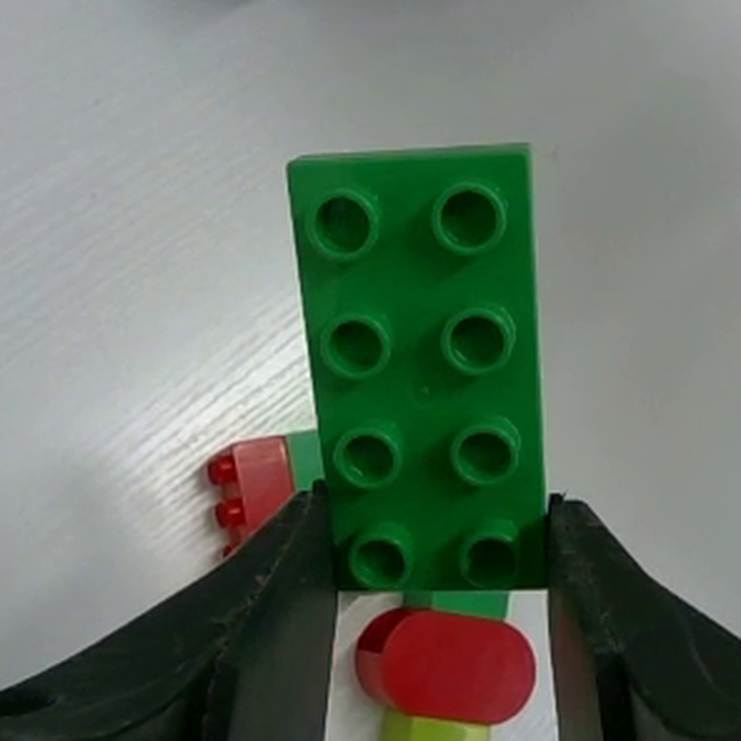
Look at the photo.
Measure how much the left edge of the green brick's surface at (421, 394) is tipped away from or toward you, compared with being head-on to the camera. 6 degrees away.
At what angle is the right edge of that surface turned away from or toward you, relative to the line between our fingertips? 2 degrees toward.
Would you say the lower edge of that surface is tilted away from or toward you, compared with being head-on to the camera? Away.
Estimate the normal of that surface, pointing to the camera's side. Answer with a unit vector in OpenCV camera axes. x=-0.15, y=0.29, z=-0.95
